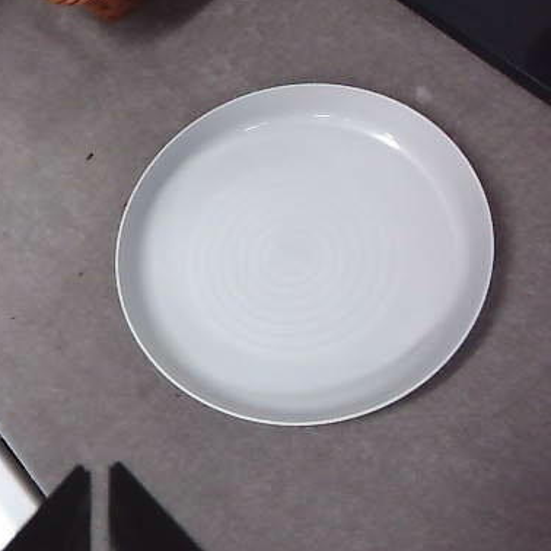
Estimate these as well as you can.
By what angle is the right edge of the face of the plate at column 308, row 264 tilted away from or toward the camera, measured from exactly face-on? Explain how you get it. Normal (right, down, forward): (-0.06, -0.30, -0.95)
Result: Toward the camera by 1 deg
